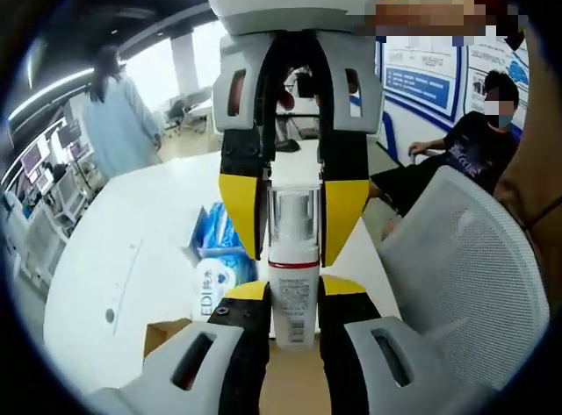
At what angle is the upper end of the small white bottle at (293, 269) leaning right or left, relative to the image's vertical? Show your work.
Ends: upper (294, 188); lower (293, 348)
Result: 0 deg.
